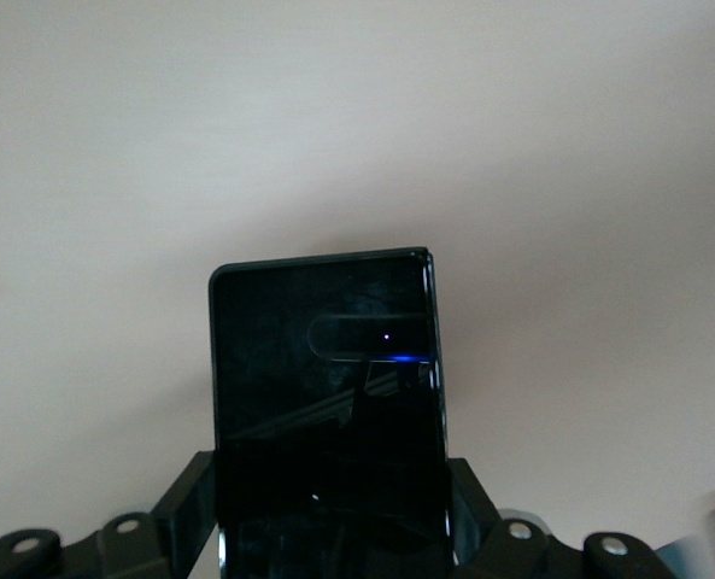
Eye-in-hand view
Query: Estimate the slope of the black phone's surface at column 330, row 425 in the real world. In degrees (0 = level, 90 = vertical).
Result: 20°
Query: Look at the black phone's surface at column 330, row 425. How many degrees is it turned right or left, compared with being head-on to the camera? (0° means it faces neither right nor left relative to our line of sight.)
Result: 9° left
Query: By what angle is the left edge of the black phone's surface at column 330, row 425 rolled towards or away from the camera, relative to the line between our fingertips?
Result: 5° away
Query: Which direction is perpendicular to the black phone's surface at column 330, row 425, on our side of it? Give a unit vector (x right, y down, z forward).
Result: [-0.10, -0.08, -0.99]
